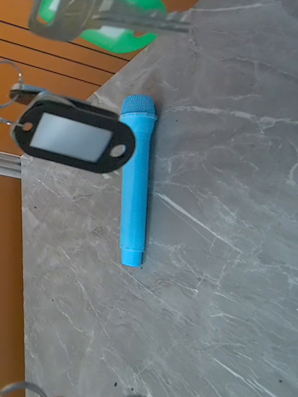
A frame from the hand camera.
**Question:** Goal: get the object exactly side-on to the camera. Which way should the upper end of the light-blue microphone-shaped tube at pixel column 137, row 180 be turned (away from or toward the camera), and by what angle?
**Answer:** turn it toward the camera by 5 degrees

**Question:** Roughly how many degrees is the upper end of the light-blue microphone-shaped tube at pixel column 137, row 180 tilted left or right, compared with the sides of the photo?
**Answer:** right by 6 degrees

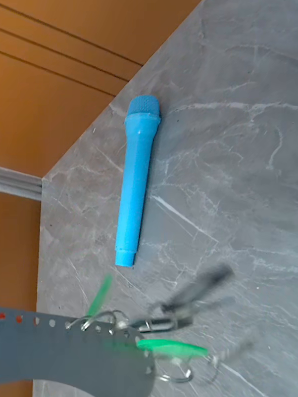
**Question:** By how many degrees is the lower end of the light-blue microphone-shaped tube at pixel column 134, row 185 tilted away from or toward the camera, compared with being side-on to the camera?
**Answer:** toward the camera by 10 degrees

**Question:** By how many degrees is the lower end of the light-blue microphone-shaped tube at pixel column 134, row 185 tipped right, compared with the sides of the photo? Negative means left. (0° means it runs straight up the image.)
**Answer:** -7

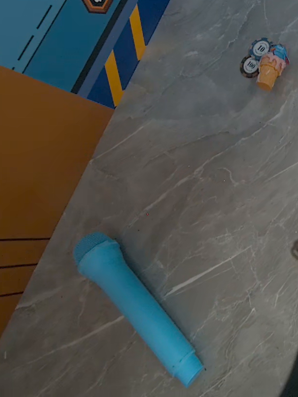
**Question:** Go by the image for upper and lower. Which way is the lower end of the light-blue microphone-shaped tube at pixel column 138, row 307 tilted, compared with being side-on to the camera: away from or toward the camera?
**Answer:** toward the camera

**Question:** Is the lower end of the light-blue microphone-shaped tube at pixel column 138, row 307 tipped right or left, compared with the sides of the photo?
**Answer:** right

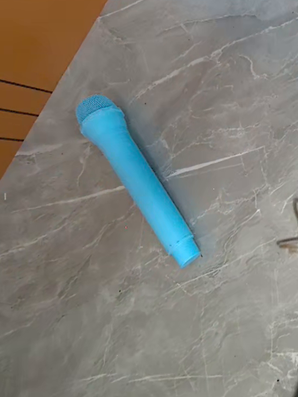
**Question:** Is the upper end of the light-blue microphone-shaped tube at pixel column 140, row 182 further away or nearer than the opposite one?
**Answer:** further away

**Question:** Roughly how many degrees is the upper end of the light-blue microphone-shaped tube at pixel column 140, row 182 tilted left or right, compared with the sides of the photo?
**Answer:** left by 32 degrees

